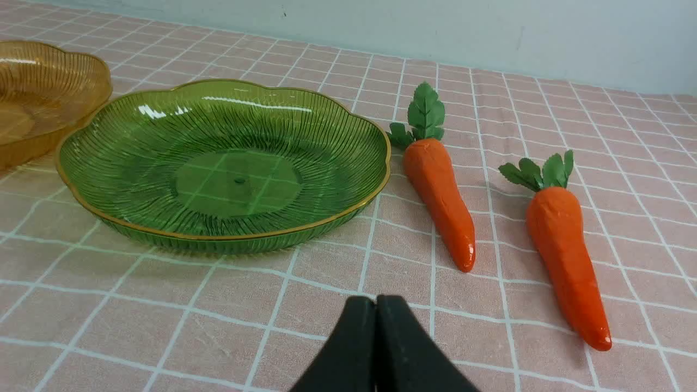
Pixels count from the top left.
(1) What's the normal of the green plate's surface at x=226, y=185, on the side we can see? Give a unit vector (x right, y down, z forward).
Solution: [0.10, -0.82, -0.56]
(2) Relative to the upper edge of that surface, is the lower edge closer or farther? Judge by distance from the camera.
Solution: Closer
